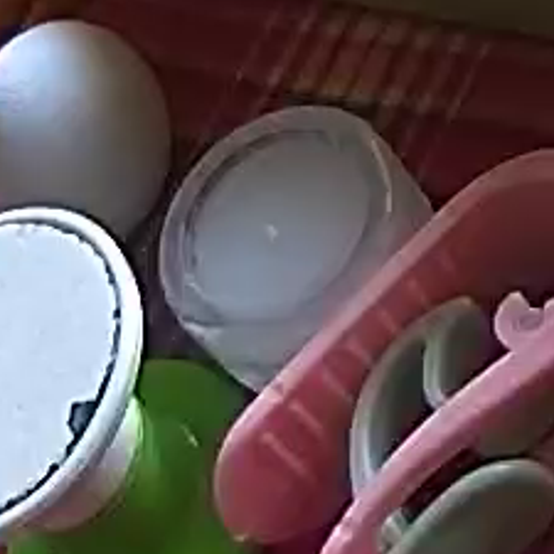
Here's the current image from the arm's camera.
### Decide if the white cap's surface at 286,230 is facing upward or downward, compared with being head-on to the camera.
Up.

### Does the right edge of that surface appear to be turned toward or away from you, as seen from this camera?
Toward.

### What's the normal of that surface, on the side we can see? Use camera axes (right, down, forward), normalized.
[-0.50, -0.44, -0.74]

